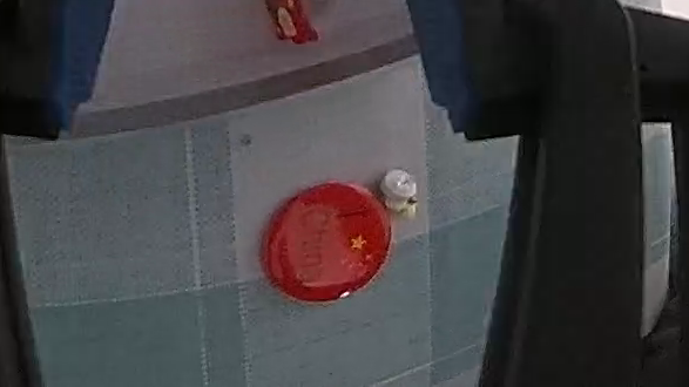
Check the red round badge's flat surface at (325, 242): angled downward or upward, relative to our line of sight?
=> down
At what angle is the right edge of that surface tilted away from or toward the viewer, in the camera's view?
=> 30° away
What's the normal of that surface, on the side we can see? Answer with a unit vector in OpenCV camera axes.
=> x=0.51, y=0.15, z=-0.85
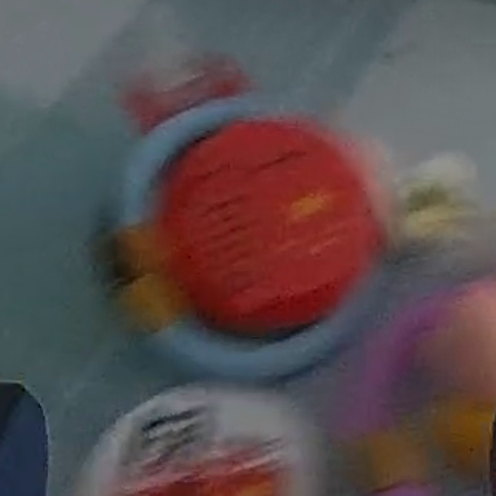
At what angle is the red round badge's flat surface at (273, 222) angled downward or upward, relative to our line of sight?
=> 22° up
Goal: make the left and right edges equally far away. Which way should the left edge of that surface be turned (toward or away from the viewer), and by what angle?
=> turn it 7° toward the viewer
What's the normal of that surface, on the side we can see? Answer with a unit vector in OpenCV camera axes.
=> x=-0.13, y=-0.34, z=-0.93
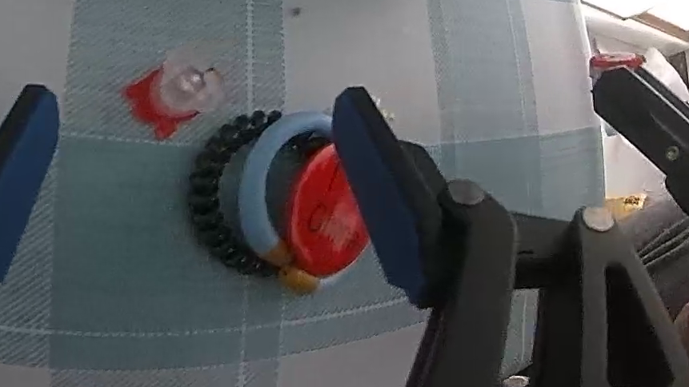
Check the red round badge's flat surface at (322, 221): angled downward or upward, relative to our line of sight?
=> down
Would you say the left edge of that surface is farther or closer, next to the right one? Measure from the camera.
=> closer
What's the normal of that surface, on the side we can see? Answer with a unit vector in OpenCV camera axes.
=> x=0.71, y=0.15, z=-0.69
